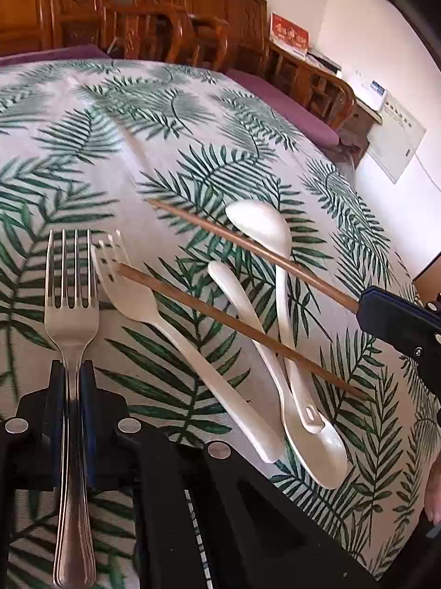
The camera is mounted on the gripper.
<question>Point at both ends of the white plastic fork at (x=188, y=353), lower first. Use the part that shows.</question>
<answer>(x=281, y=456) and (x=86, y=253)</answer>
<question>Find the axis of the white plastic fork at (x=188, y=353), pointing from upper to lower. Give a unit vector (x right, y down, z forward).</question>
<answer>[0.74, 0.67, -0.06]</answer>
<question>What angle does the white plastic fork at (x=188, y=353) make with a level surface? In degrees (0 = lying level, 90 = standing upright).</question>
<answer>3 degrees.</answer>
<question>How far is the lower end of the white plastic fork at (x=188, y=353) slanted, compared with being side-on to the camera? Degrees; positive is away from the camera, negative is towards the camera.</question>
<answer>-1</answer>
